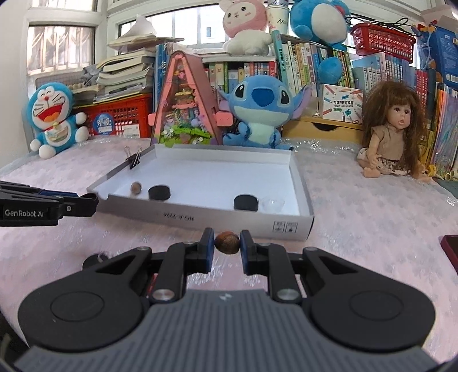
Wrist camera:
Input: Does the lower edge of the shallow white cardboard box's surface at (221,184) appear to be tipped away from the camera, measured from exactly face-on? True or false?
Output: False.
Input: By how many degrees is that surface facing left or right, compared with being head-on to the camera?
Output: 0°.
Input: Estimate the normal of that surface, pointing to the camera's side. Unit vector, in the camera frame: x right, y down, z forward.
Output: (0.01, -0.88, -0.48)
